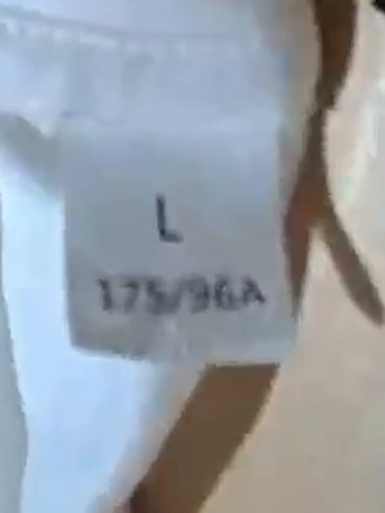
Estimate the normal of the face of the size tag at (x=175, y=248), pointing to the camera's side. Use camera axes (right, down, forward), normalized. x=0.08, y=-0.28, z=-0.96
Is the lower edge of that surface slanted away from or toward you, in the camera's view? Toward
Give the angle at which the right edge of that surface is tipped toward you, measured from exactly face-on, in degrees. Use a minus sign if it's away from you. -4
